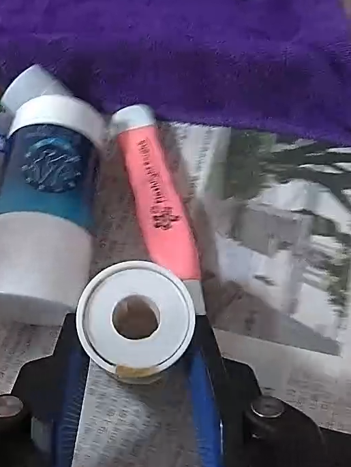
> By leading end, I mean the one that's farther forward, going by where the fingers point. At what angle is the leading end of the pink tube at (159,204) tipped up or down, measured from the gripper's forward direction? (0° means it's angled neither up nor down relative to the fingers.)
Up by 45°.
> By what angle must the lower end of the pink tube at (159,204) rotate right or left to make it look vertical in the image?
Turn it left by 18°.
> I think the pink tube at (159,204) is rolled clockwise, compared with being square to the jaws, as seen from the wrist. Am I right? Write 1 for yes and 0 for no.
0
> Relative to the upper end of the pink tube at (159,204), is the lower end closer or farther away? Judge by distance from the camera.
Closer.
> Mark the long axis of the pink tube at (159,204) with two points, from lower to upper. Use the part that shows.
(190,302) and (127,107)
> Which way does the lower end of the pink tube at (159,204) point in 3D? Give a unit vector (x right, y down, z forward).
[0.28, 0.85, -0.44]
